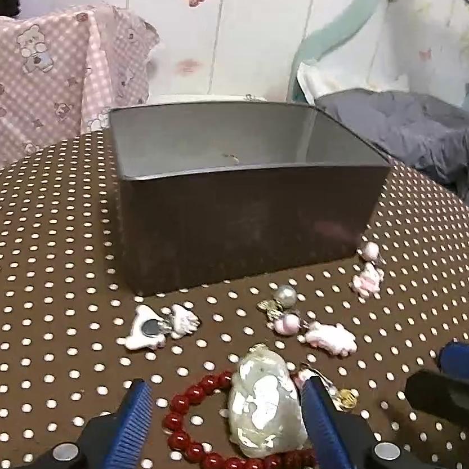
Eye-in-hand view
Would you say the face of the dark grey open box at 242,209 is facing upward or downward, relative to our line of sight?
down

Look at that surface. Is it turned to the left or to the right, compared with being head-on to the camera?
right

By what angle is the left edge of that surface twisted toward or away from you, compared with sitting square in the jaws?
toward by 19°

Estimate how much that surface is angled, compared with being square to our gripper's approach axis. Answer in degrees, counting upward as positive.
-36

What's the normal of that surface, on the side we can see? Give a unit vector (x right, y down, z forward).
(0.35, 0.62, -0.70)

